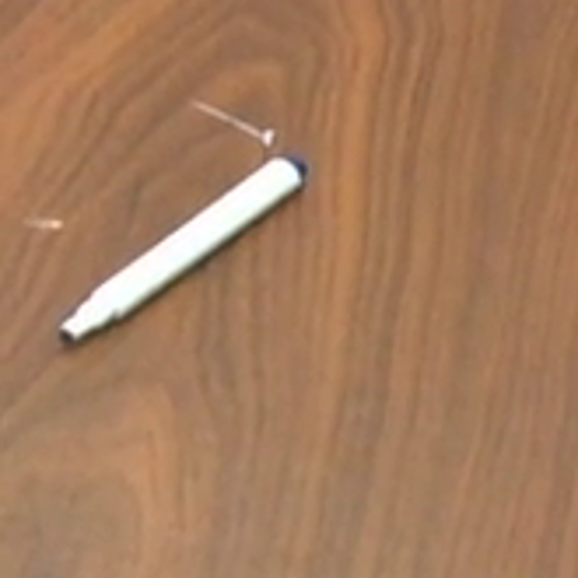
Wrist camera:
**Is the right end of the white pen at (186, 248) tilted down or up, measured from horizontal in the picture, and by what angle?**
up by 36 degrees

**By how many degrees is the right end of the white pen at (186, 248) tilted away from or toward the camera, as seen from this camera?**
away by 28 degrees

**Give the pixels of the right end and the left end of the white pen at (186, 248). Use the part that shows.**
(300, 164) and (61, 338)

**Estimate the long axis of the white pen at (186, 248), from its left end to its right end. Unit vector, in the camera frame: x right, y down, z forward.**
x=0.63, y=-0.60, z=0.49

